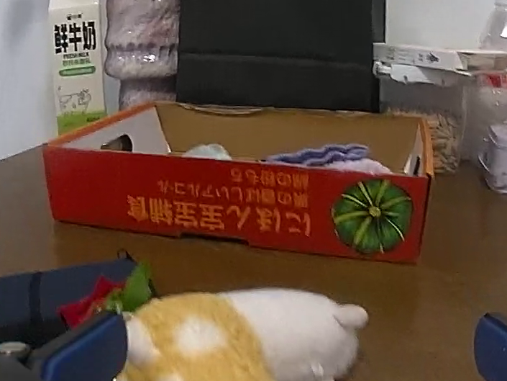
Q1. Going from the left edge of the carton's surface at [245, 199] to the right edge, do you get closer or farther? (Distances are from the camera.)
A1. closer

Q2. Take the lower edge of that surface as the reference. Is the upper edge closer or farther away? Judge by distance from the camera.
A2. closer

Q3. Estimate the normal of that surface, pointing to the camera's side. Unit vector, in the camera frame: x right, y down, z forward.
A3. x=-0.28, y=0.35, z=-0.89

